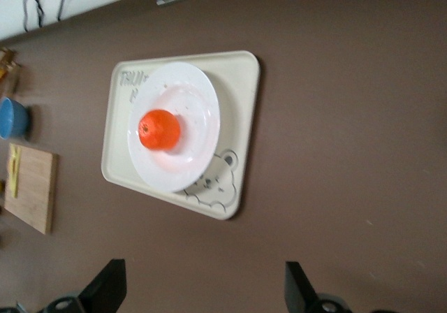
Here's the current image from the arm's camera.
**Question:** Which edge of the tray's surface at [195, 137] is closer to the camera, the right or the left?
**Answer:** the right edge

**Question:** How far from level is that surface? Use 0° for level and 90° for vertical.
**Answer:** 0 degrees

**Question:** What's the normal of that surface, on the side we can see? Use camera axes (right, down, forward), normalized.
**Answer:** [-0.56, -0.07, -0.82]

